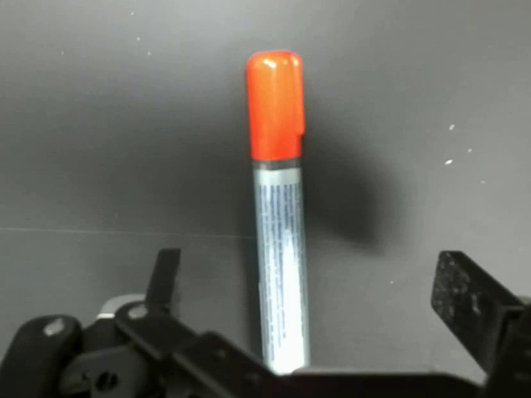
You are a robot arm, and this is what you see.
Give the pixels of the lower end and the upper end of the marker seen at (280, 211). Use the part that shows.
(286, 372) and (273, 51)
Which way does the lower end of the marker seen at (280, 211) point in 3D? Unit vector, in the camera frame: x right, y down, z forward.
(0.05, 0.96, 0.29)
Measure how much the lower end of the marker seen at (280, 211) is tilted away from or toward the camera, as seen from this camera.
20 degrees away from the camera.
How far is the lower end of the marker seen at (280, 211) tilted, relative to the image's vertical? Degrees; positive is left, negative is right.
-2
